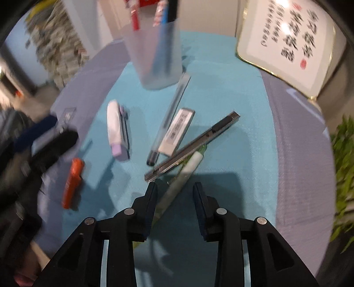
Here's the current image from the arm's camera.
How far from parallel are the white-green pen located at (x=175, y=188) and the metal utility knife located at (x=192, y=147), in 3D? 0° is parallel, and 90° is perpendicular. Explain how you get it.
Ends: upper (x=200, y=152); lower (x=149, y=223)
Axis, lower to upper (right, down, forward): (0.57, -0.78, 0.25)
Other ends: right (x=238, y=113); left (x=145, y=181)
Other axis, left to right: (0.81, -0.56, 0.18)
Result: 19 degrees.
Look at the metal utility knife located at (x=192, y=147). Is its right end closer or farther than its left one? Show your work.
Ends: right (x=238, y=113); left (x=145, y=181)
Axis, left to right (right, down, forward): (0.81, -0.56, 0.18)
Result: Farther.
